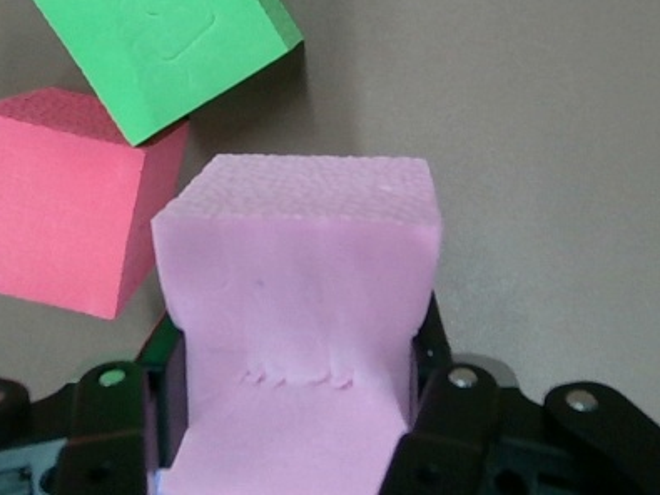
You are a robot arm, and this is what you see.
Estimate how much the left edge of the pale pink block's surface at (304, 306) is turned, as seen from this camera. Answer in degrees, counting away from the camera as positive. 5
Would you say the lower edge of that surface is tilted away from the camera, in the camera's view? Yep.
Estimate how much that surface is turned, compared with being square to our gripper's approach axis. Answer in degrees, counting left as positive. 1
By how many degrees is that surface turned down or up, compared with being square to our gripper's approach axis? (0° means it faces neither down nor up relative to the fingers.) Down by 5°.
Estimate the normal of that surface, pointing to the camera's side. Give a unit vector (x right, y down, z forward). [-0.04, 0.39, -0.92]
